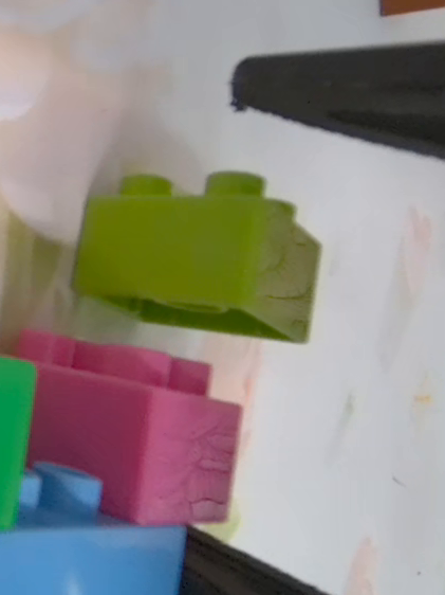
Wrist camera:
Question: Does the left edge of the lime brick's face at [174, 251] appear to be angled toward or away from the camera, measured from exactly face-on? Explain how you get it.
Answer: Normal (right, down, forward): (-0.29, -0.09, -0.95)
Result: Away from the camera.

